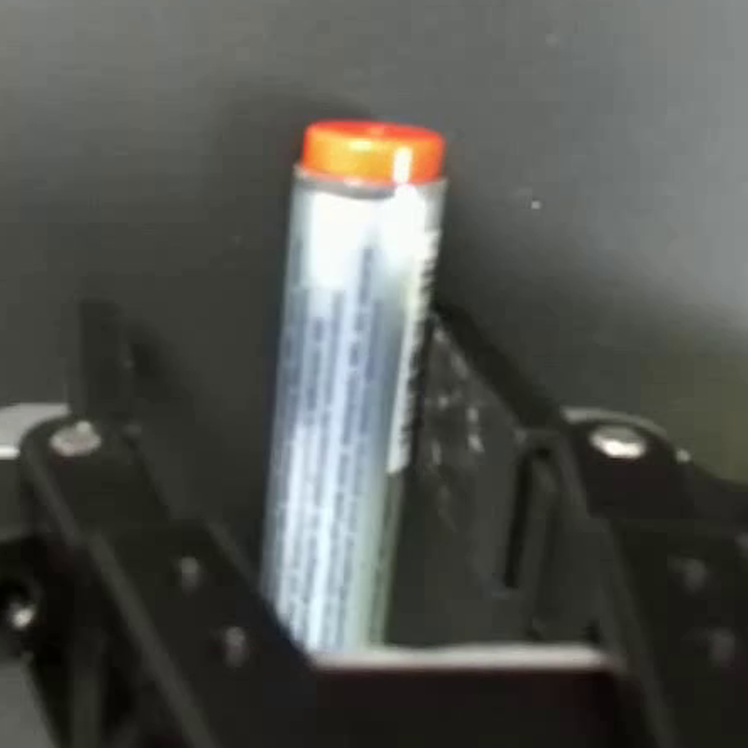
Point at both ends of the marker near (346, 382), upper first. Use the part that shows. (379, 122) and (312, 651)
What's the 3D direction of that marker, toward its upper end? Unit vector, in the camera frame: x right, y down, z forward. x=0.13, y=-0.93, z=-0.34
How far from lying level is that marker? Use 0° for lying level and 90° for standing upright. 2 degrees
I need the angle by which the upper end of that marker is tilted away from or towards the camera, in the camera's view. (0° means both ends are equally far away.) towards the camera by 22 degrees
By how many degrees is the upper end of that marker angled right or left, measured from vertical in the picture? right by 7 degrees
